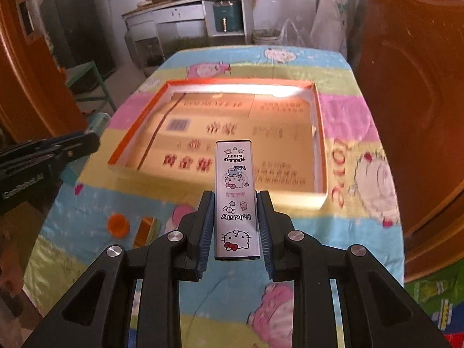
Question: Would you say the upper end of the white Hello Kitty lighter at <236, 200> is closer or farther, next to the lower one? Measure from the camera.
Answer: Farther.

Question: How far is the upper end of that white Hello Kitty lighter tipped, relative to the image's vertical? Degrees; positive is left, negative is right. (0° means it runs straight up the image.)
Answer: 2

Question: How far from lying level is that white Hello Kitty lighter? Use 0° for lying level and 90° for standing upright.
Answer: 9°.

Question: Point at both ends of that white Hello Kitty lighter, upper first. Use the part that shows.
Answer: <234, 140> and <239, 260>

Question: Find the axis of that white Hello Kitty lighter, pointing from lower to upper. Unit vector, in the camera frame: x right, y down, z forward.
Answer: [-0.02, -0.90, 0.44]

